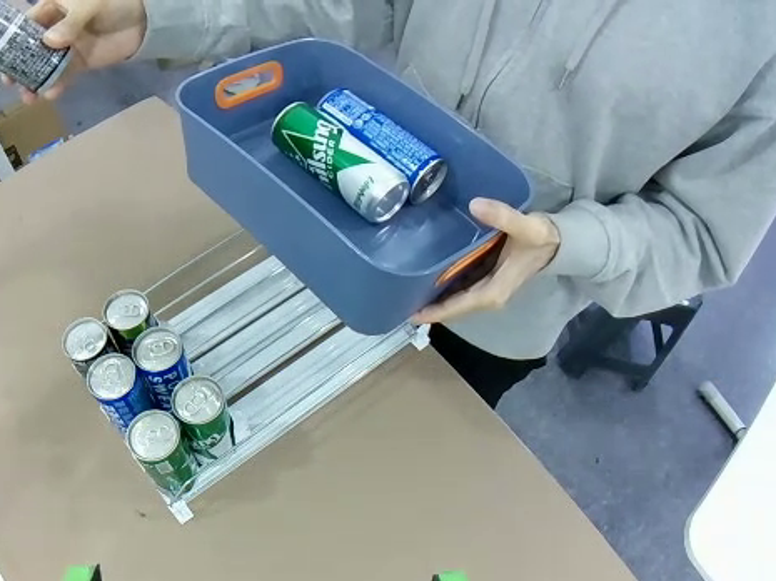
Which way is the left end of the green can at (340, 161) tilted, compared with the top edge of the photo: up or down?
Up.

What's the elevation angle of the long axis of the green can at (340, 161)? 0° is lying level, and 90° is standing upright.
1 deg.

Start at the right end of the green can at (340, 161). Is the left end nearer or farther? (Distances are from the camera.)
Farther.

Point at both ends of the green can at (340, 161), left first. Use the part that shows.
(278, 115) and (399, 208)

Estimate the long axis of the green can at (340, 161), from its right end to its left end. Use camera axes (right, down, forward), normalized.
x=-0.70, y=-0.65, z=0.30

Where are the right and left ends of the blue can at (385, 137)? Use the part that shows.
(443, 182) and (325, 95)

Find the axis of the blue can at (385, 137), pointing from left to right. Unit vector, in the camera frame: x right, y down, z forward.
x=0.70, y=0.65, z=-0.28

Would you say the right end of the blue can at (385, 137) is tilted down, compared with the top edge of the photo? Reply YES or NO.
YES

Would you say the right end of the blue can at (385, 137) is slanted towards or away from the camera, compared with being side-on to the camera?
Towards the camera.

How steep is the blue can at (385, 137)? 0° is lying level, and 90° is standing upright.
2 deg.

